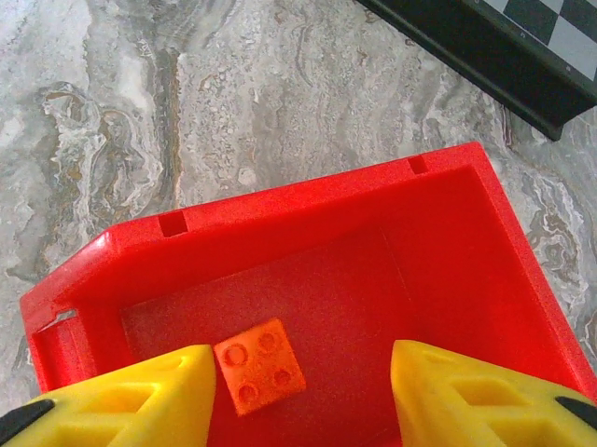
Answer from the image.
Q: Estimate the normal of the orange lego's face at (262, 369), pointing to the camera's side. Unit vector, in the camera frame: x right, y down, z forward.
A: [0.07, -0.23, -0.97]
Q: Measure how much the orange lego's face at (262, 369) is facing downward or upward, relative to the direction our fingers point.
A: up by 38 deg
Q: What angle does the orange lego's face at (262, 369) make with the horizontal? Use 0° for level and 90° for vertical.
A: 13 deg
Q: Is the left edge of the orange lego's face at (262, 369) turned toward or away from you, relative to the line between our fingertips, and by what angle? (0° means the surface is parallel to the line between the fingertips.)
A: toward by 5 deg
